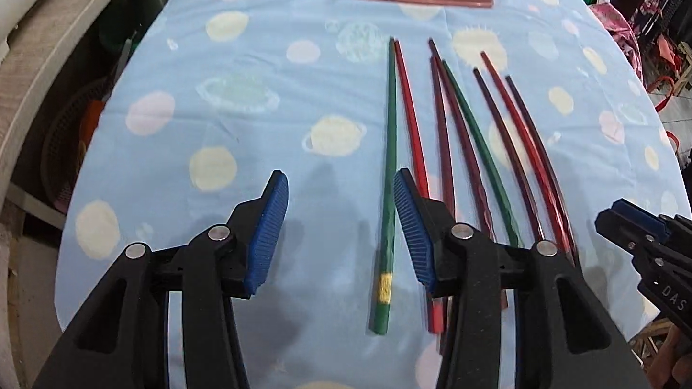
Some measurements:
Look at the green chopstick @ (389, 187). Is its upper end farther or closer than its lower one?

Farther

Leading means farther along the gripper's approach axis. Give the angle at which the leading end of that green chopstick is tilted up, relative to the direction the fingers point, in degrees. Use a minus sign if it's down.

37

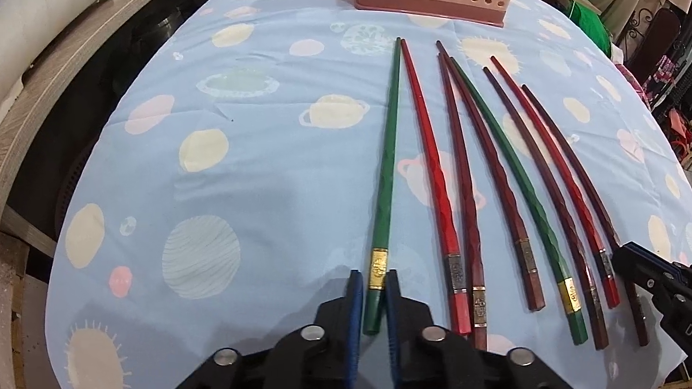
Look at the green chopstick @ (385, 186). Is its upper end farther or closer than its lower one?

Farther

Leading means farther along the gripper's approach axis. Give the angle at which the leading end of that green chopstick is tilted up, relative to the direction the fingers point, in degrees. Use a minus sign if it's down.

45

